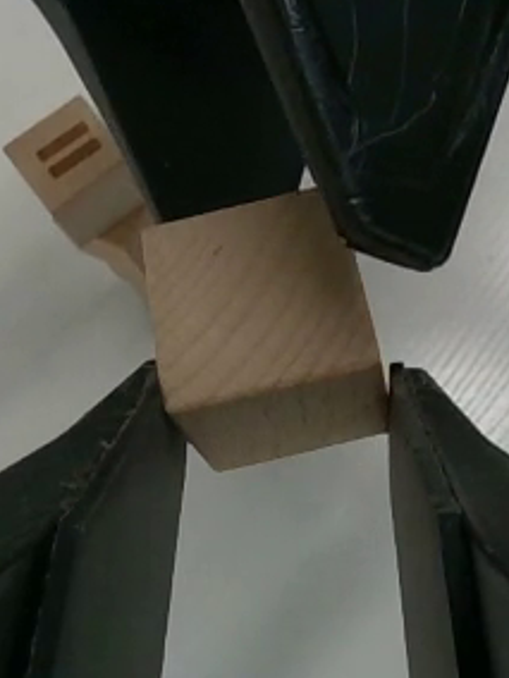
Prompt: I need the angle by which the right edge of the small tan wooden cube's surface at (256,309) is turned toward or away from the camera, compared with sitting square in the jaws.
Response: 6 degrees toward

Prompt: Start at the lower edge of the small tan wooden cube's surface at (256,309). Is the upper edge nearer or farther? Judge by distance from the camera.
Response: farther

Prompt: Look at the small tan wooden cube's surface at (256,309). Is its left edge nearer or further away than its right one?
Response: further away

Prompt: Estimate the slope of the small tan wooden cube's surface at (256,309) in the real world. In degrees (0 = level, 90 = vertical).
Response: 9 degrees

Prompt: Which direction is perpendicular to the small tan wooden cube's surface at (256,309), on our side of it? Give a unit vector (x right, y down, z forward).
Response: (-0.18, -0.42, -0.89)

